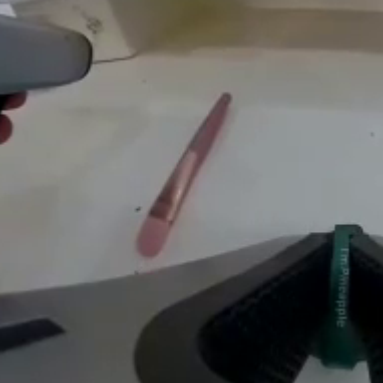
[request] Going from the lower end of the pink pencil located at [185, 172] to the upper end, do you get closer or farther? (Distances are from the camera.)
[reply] farther
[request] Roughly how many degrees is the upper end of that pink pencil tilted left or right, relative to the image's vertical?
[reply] right by 29°
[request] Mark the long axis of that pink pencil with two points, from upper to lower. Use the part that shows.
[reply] [230, 95] and [141, 256]
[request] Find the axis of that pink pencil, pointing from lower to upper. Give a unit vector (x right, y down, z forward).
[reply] (0.43, -0.85, 0.31)
